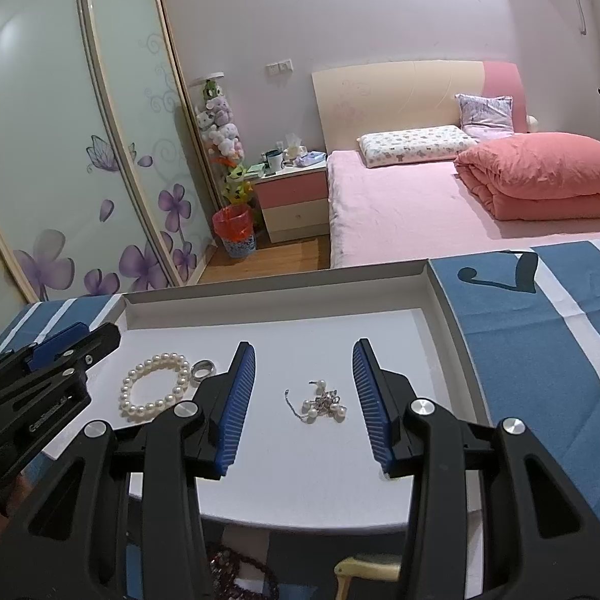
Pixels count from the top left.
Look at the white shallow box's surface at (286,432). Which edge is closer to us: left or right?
The right edge.
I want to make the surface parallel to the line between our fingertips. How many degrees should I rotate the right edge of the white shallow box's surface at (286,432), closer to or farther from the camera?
Turn it 12° farther from the camera.
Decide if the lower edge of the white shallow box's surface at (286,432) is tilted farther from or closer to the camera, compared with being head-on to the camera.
Closer to the camera.
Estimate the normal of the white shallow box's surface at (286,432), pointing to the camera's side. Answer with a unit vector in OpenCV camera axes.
x=-0.21, y=-0.76, z=-0.61
